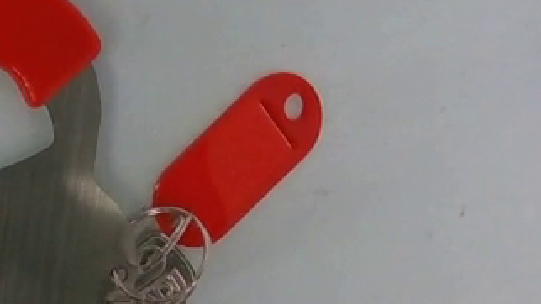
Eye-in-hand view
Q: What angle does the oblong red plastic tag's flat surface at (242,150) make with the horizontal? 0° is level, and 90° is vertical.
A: 5°
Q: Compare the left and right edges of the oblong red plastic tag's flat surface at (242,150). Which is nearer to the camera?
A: The left edge
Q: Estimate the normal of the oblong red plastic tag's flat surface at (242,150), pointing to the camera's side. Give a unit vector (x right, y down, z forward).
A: x=0.57, y=0.01, z=-0.82
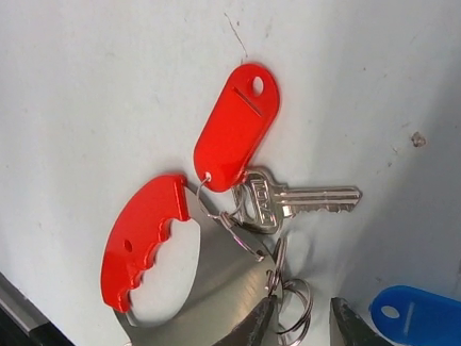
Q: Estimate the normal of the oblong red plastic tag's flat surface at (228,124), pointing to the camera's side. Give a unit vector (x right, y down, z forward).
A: x=-0.65, y=0.11, z=-0.75
